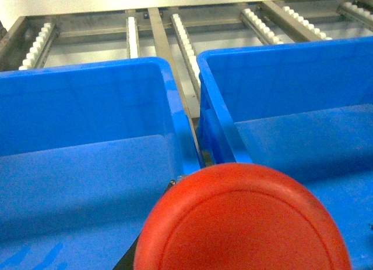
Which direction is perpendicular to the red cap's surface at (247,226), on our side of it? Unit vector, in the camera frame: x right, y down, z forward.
(-0.01, -0.33, -0.94)
